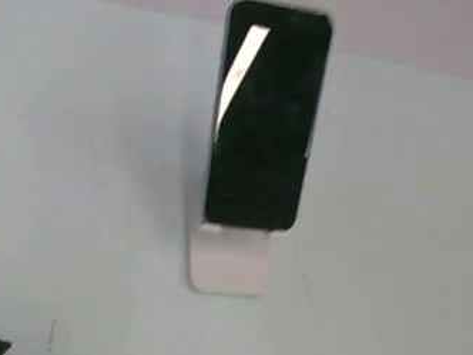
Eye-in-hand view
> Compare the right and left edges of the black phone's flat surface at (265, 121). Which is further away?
Right
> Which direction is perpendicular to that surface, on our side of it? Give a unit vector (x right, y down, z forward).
x=0.21, y=0.19, z=-0.96
